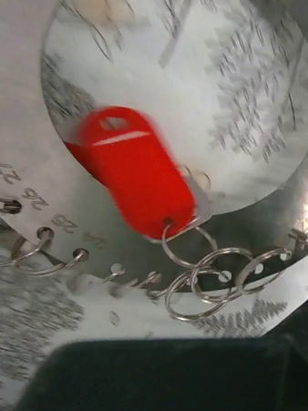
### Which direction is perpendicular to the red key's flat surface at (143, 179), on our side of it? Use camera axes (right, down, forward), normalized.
x=-0.09, y=-0.22, z=-0.97

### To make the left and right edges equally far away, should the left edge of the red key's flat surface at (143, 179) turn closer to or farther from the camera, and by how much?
Turn it closer to the camera by 6°.

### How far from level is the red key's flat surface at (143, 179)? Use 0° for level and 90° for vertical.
24°.

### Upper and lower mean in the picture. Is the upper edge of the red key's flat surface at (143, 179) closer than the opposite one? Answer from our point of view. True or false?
False.

